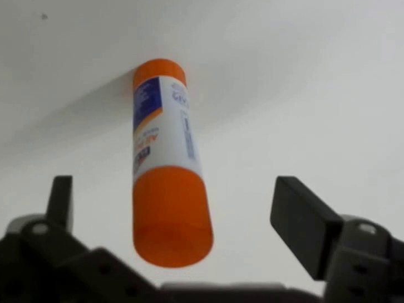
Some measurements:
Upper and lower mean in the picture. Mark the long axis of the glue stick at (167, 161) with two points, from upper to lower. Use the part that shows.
(151, 60) and (184, 266)

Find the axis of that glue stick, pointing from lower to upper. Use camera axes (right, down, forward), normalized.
[-0.17, -0.69, 0.70]

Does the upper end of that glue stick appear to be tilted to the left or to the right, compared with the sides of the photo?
to the left

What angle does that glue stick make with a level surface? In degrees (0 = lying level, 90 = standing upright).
86 degrees

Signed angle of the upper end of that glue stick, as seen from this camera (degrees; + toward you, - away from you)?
-47

